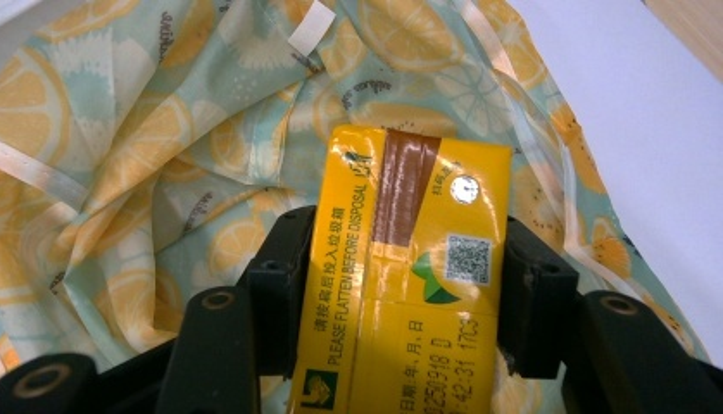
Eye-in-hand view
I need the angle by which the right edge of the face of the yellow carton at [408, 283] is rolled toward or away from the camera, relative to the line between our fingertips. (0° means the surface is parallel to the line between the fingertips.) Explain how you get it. Normal (right, down, forward): x=0.06, y=-0.18, z=-0.98
Line between the fingertips: x=1.00, y=0.01, z=0.02
Result: away by 2°
